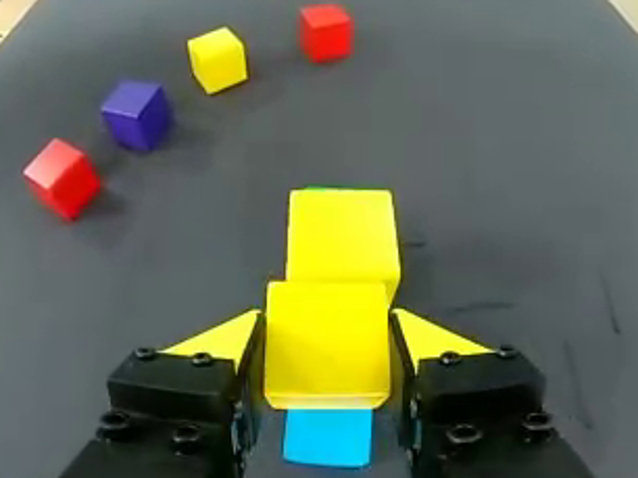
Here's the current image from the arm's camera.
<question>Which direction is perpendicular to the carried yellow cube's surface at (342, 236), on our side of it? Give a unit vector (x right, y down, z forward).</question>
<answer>x=-0.03, y=-0.52, z=-0.85</answer>
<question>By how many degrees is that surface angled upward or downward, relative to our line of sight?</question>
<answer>Up by 32°</answer>
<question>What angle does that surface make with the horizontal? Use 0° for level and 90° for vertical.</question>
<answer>1°</answer>
